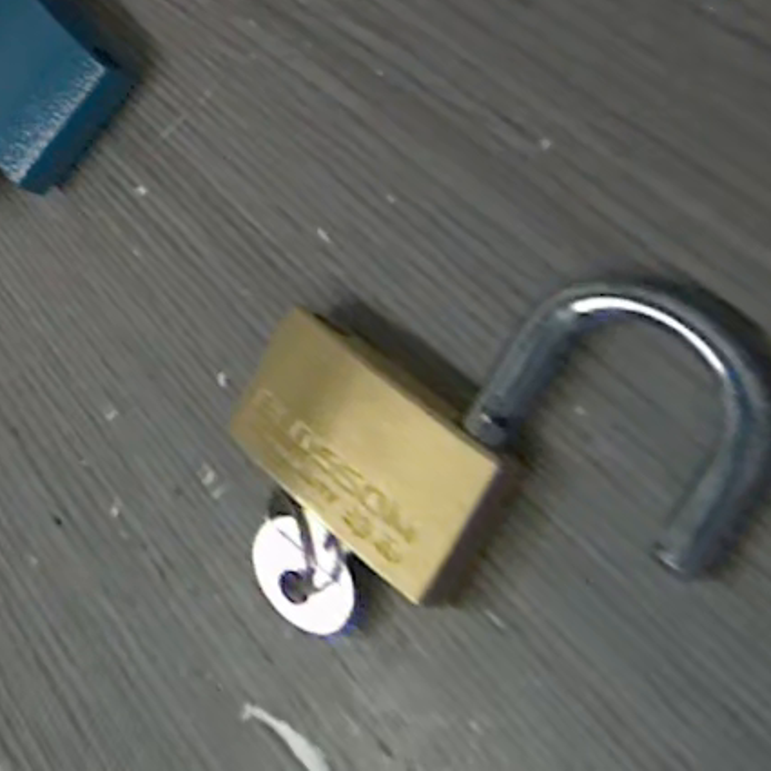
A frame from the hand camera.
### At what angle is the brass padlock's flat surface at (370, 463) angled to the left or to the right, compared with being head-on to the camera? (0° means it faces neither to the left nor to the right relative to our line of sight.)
to the left by 31 deg

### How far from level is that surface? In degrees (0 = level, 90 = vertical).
1 deg

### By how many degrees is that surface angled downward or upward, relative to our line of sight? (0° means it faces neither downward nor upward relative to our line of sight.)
upward by 2 deg

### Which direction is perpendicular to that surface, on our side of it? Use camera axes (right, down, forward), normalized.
(-0.51, -0.06, -0.86)

